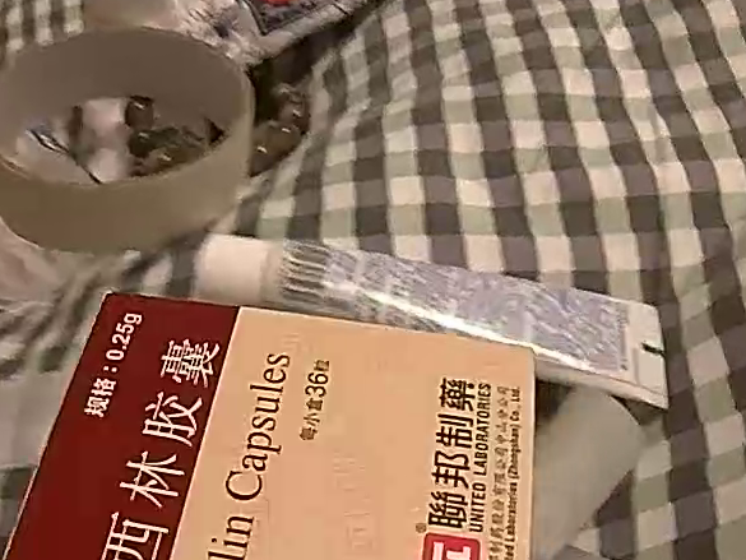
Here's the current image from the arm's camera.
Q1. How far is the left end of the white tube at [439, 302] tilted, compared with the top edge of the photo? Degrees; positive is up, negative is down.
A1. 12

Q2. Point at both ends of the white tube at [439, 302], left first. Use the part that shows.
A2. [198, 254] and [675, 358]

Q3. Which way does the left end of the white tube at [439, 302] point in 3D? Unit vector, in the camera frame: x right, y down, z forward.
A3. (-0.98, -0.20, -0.03)

